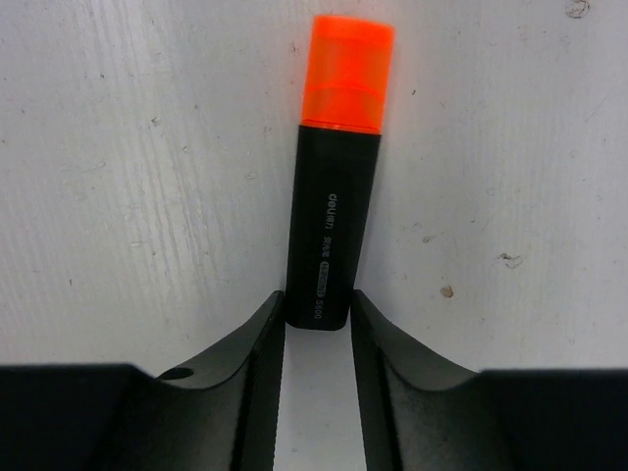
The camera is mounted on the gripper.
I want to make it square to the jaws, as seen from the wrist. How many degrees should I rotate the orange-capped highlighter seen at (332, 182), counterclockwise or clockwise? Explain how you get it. Ends: upper (356, 18); lower (310, 329)
Axis, lower to upper (right, down, forward): (0.13, -0.95, -0.29)
Fingers: (0.01, -0.76, 0.65)
Result: turn it 9 degrees CCW
